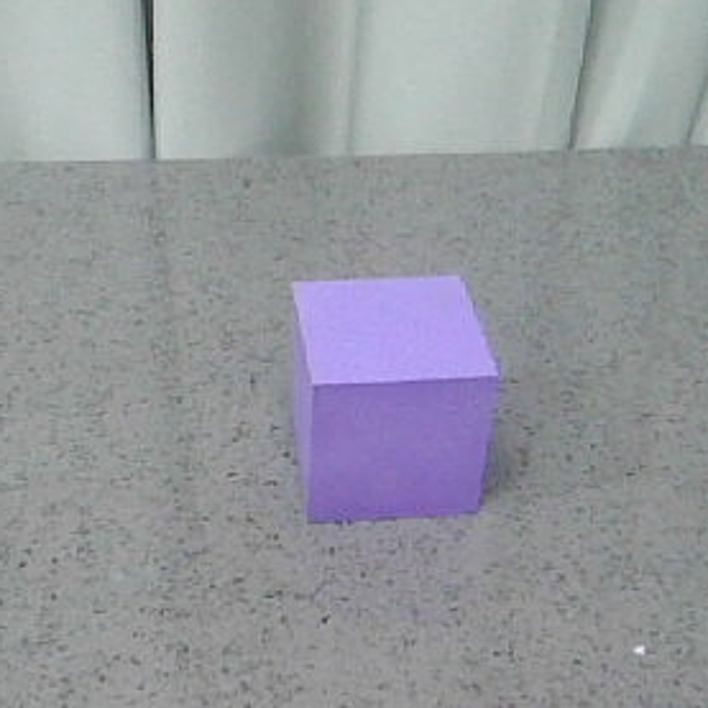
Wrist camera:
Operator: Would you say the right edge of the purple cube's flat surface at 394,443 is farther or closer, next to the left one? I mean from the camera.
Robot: Farther.
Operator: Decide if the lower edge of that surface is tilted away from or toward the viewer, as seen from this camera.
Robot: Away from the viewer.
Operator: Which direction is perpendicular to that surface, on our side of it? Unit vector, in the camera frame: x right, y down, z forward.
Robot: [0.13, 0.57, -0.81]
